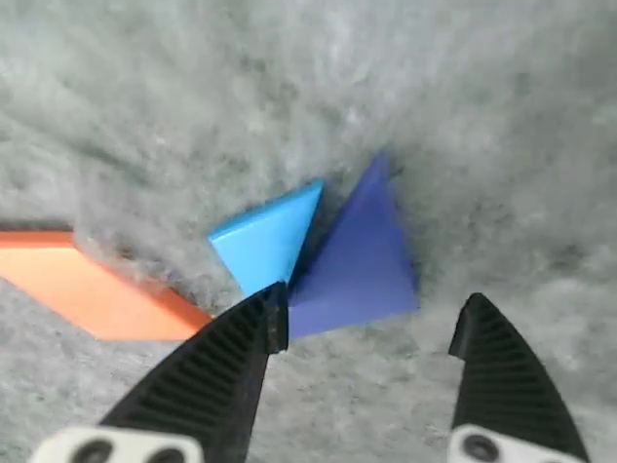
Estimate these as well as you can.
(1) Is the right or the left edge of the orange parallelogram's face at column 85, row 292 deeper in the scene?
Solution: The left edge.
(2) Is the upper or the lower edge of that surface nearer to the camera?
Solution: The upper edge.
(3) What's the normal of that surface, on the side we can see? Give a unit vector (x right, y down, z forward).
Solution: x=-0.12, y=0.47, z=-0.87
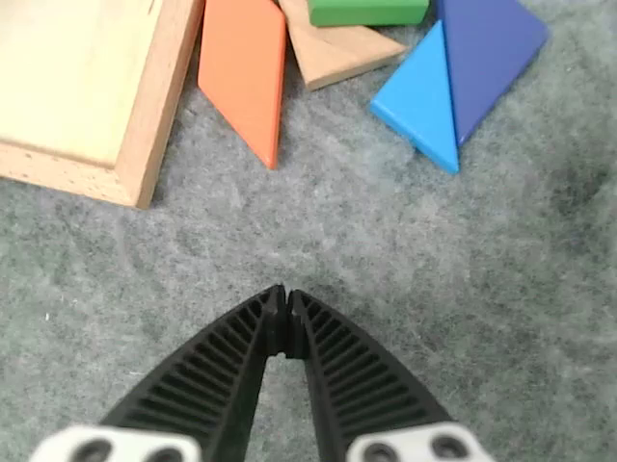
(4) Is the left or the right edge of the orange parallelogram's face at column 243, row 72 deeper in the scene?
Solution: The left edge.
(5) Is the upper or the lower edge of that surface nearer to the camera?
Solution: The lower edge.
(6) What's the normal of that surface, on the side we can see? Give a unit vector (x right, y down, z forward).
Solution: x=-0.10, y=-0.09, z=-0.99
